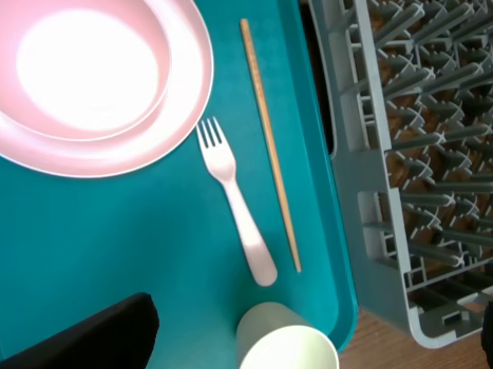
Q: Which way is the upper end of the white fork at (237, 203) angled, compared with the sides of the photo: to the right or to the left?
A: to the left
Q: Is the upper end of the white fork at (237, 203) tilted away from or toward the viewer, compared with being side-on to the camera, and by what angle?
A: 5 degrees toward the viewer
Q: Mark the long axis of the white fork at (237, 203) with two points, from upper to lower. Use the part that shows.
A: (204, 119) and (269, 285)
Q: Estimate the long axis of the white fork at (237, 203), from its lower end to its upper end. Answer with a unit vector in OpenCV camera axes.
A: [-0.35, -0.93, -0.05]
